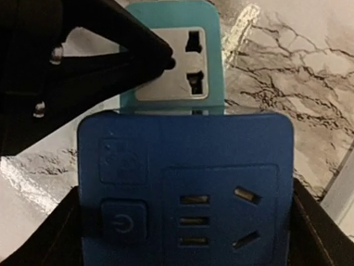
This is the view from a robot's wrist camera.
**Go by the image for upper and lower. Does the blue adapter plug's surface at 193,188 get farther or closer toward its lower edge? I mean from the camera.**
farther

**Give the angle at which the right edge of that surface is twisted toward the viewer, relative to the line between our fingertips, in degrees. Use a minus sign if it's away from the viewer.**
1

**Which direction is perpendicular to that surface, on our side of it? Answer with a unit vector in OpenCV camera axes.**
(-0.01, 0.08, -1.00)

